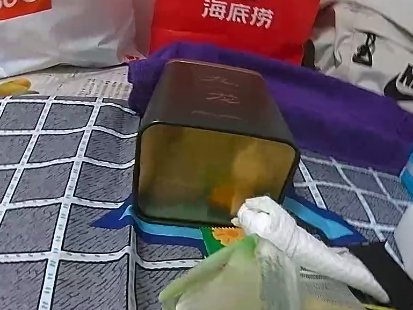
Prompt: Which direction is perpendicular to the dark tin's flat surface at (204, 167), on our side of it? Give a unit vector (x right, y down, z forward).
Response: [0.01, 0.51, -0.86]

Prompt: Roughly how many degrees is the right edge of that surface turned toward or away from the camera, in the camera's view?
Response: 1° away from the camera

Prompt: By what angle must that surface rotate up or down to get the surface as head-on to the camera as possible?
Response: Turn it 33° up

